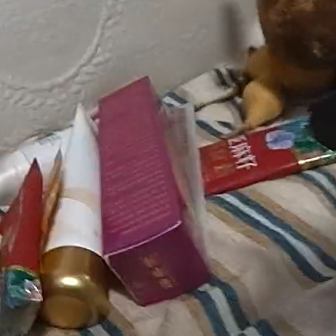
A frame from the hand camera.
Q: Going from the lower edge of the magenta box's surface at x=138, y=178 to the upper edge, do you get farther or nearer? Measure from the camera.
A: Farther.
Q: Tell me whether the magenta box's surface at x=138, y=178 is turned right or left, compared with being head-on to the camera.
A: Left.
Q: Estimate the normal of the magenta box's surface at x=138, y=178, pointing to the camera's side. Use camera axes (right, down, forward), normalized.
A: [-0.41, -0.73, -0.55]
